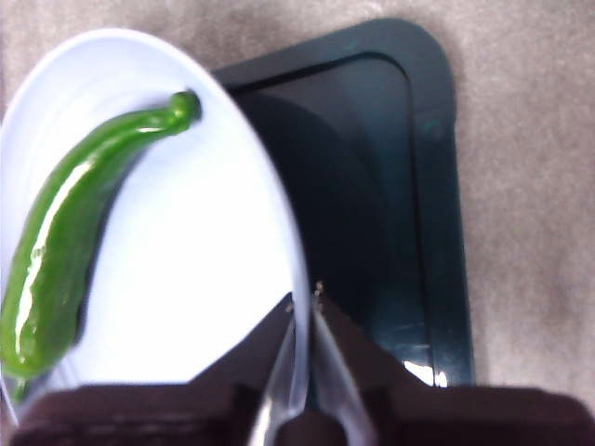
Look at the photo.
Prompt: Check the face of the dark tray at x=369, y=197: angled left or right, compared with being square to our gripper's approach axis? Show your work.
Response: Normal (right, down, forward): [-0.49, 0.03, -0.87]
Fingers: [0.01, -0.37, 0.93]
Result: left

